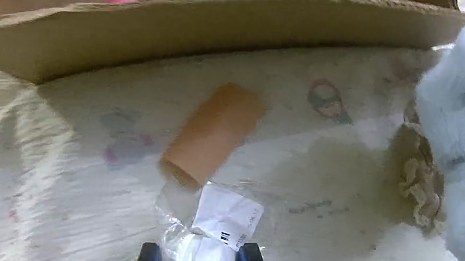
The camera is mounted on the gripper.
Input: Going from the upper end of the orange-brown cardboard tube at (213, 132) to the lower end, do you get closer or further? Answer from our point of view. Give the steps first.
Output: Ends: lower (175, 175); upper (250, 89)
Axis, upper to lower (right, down, forward): [-0.59, 0.71, -0.38]
Result: Closer.
